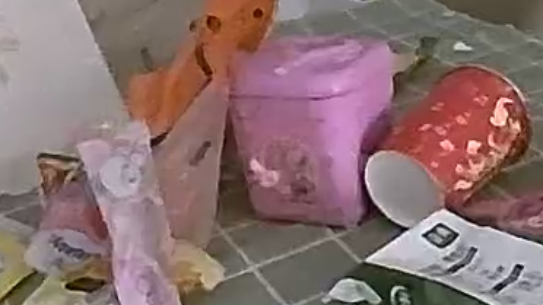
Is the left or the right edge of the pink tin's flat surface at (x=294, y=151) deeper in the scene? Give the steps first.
Normal (right, down, forward): x=-0.44, y=0.49, z=-0.75
Result: the left edge

